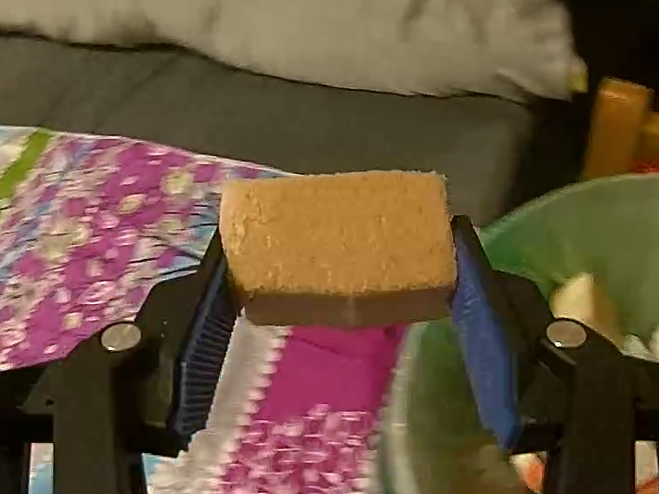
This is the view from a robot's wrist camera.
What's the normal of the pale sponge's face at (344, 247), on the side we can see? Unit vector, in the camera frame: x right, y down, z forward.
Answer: (0.00, -0.37, -0.93)
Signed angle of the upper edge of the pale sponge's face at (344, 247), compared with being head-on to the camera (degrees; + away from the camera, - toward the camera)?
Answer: 22
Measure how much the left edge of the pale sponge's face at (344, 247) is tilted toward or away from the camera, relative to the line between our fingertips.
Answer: toward the camera by 1 degree
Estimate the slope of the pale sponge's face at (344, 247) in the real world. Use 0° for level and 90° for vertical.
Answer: 17 degrees
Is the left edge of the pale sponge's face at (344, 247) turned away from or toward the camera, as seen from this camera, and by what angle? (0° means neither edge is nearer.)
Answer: toward the camera by 1 degree
